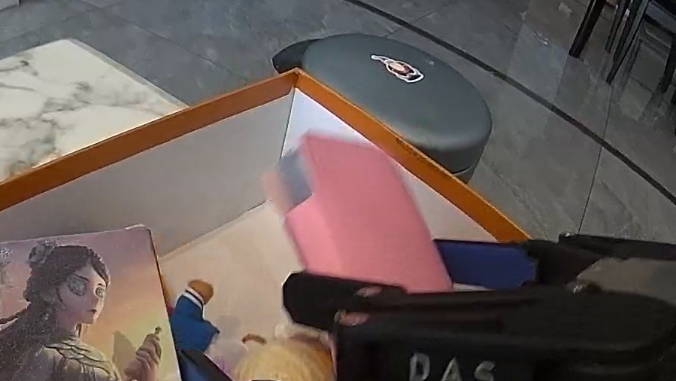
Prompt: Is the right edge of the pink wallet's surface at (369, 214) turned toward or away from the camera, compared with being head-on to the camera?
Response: away

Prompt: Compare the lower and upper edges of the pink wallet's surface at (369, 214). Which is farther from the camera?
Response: upper

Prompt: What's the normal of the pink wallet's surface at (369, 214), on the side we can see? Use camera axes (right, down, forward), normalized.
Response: x=0.51, y=-0.60, z=-0.62

